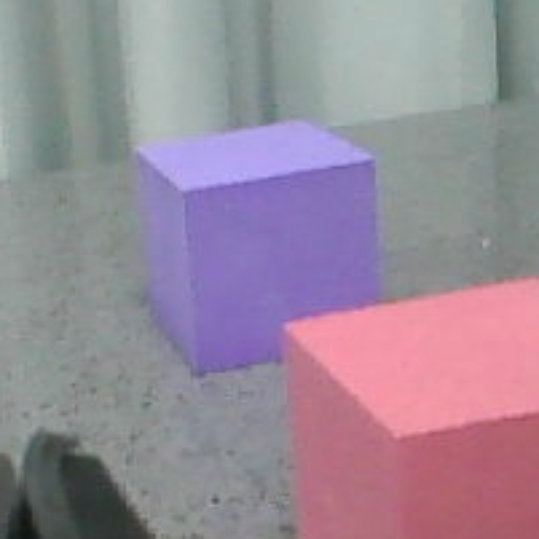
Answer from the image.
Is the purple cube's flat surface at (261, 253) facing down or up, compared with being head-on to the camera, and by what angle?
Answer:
17° down
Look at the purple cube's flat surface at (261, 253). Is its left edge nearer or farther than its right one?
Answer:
Nearer
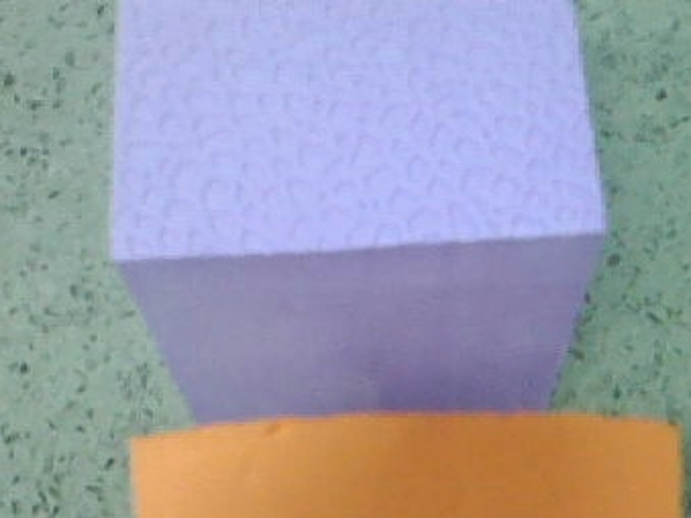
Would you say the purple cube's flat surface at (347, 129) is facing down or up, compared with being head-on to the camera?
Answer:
Up
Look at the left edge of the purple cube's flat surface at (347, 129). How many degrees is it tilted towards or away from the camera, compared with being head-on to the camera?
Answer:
5° away
